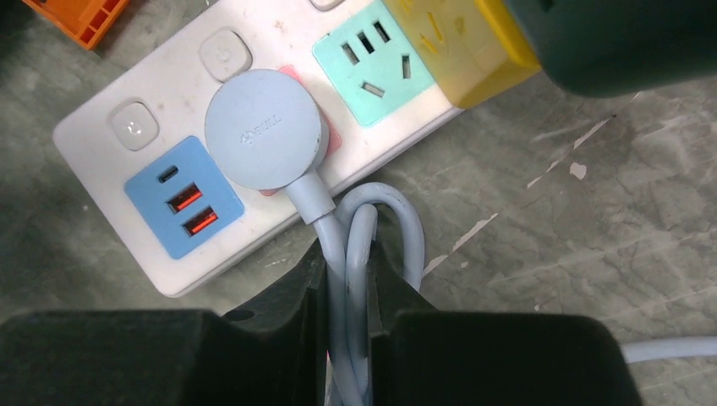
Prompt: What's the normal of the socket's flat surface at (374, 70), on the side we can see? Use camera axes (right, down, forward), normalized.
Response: x=-0.06, y=0.10, z=-0.99

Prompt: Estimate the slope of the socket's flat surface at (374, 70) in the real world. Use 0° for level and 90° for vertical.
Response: 2°

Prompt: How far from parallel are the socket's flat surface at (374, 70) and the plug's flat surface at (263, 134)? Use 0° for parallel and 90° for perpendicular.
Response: 2°

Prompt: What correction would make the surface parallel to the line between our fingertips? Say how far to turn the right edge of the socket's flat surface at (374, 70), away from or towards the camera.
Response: Turn it 2° away from the camera

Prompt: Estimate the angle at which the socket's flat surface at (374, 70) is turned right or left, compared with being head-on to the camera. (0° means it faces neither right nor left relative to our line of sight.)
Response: 1° left

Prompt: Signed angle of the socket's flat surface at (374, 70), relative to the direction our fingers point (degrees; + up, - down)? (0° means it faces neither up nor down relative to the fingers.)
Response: 44

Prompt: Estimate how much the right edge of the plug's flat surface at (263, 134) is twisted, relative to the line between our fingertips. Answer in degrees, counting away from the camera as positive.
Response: -1

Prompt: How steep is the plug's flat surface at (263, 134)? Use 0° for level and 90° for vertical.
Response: 3°

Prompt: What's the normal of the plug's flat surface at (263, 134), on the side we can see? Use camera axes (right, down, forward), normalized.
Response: x=-0.04, y=0.06, z=-1.00

